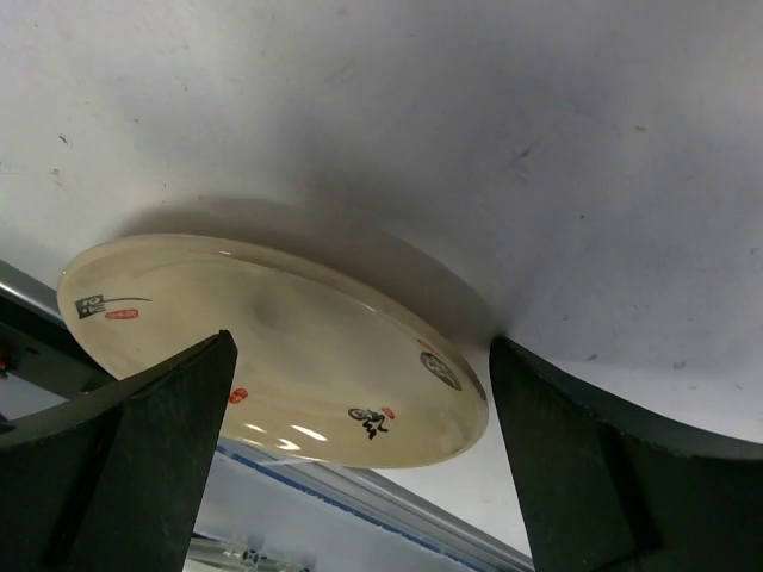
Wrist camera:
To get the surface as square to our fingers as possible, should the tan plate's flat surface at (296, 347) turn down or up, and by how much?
Turn it up by 2 degrees

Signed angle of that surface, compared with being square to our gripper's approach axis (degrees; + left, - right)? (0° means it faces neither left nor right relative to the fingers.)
11

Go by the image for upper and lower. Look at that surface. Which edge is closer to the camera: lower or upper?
The upper edge

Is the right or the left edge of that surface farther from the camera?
The left edge

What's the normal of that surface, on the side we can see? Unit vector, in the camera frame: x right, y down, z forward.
(-0.21, 0.77, -0.60)

